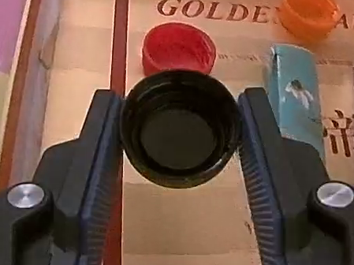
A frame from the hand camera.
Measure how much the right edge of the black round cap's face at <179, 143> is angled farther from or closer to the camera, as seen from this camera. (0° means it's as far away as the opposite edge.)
Farther by 3°
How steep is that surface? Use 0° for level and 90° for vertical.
26°
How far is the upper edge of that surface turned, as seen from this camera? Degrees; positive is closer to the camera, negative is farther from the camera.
-2
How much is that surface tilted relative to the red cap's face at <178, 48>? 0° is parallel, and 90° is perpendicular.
20°
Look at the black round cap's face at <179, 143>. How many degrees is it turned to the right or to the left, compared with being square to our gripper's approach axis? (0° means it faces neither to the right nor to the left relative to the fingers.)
Right by 3°
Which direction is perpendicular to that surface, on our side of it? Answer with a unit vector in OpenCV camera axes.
[0.05, -0.05, -1.00]
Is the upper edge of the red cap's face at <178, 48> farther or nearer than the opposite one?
Farther
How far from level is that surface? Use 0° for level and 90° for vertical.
6°
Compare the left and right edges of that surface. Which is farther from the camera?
Right
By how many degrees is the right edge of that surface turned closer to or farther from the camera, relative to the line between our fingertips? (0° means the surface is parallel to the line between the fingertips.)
Farther by 9°
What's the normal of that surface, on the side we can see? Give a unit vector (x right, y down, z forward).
[0.17, -0.37, -0.91]
